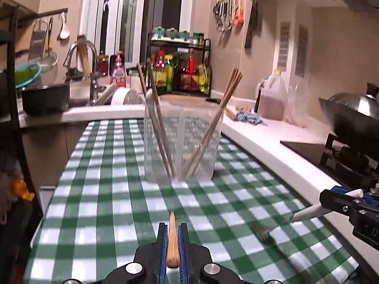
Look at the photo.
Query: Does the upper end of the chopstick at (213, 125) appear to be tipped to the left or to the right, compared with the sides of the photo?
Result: to the right
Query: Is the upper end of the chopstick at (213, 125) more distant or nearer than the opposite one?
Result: nearer
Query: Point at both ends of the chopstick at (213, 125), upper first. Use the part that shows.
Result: (240, 70) and (184, 180)
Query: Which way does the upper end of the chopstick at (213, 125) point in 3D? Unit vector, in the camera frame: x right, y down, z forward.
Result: (0.42, -0.87, -0.26)
